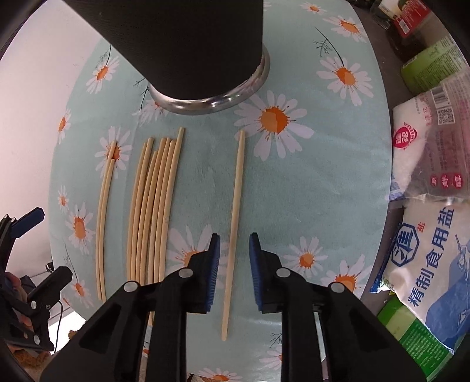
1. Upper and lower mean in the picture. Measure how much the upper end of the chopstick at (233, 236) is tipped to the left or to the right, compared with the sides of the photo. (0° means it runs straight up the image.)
5 deg right
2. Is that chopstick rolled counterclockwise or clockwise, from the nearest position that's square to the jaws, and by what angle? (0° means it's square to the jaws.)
5 deg CW
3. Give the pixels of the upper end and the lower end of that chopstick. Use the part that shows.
(242, 130) and (223, 340)
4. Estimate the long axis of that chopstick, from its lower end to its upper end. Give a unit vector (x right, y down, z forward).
(0.09, -1.00, -0.01)
